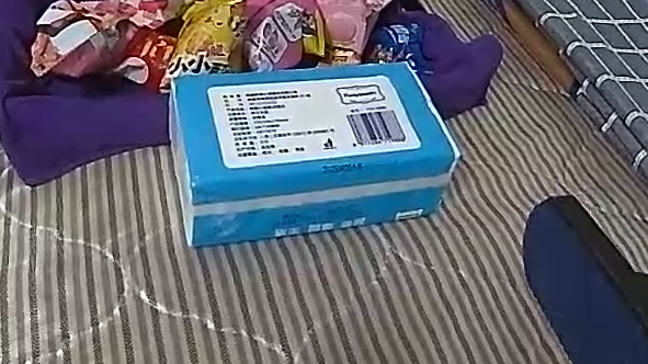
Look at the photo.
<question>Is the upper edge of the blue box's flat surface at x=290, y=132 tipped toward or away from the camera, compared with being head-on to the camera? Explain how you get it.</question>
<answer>Normal (right, down, forward): (0.17, -0.63, -0.76)
Result: Away from the camera.</answer>
